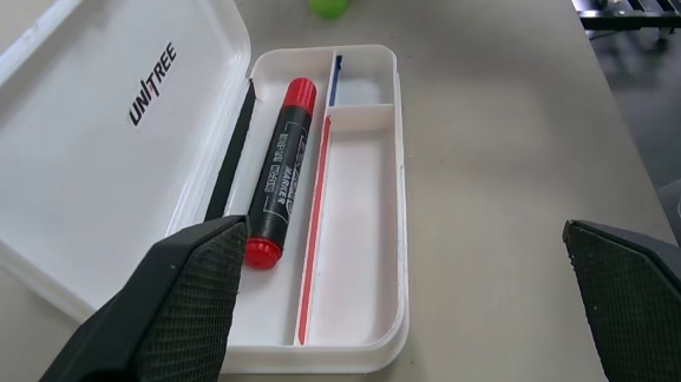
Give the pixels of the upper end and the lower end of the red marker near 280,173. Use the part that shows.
304,78 and 257,269
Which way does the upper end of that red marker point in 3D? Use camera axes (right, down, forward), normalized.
[0.09, -0.73, 0.67]
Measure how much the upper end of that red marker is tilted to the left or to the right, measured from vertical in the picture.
14° to the right
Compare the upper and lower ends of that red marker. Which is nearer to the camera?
the lower end
